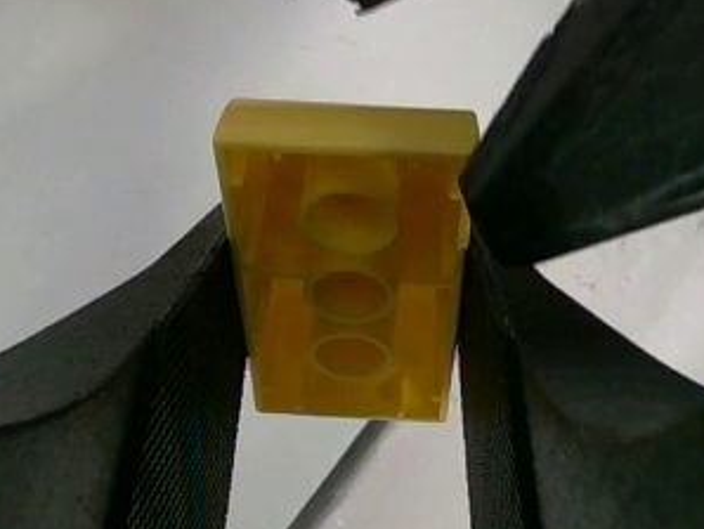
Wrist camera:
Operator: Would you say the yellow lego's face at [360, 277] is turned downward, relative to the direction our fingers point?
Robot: No.
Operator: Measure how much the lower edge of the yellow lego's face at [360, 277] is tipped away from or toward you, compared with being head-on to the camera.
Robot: Away by 47°.
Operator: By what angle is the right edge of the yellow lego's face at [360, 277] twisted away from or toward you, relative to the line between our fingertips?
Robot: Toward by 1°.
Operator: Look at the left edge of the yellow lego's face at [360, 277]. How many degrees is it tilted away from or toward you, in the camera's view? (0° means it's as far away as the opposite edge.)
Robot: Away by 4°.
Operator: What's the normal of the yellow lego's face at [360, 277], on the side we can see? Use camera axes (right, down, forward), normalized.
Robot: [-0.06, 0.72, -0.69]
